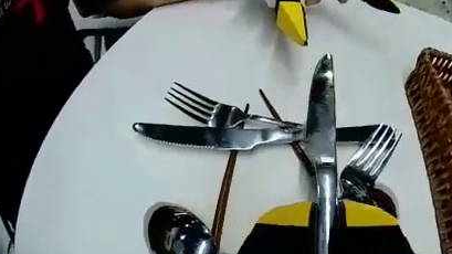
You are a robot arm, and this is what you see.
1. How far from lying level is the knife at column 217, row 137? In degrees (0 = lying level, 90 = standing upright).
0 degrees.
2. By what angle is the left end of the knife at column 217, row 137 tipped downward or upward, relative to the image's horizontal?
Up by 2 degrees.
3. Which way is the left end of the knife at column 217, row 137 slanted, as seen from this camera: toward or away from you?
Away.
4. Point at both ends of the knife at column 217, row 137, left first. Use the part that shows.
column 132, row 132 and column 304, row 138
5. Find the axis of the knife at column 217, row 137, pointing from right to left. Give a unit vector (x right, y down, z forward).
[-0.98, -0.01, 0.17]
